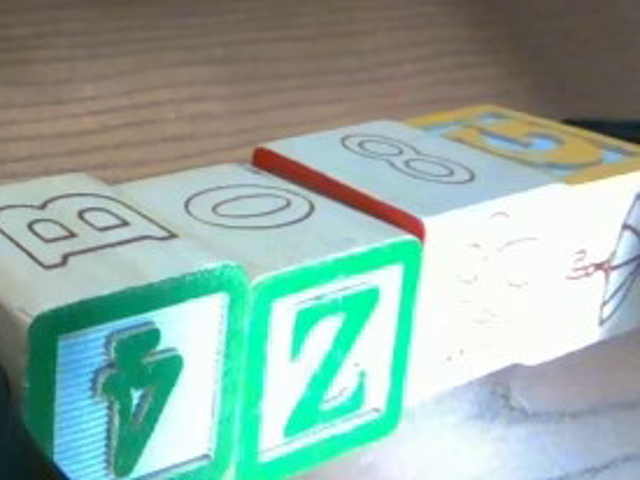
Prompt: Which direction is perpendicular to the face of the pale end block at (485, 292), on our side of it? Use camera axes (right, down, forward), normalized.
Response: [0.74, 0.36, -0.57]

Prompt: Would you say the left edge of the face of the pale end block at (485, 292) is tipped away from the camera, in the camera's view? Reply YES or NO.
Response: NO

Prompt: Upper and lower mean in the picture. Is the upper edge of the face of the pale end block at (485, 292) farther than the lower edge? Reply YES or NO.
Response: NO

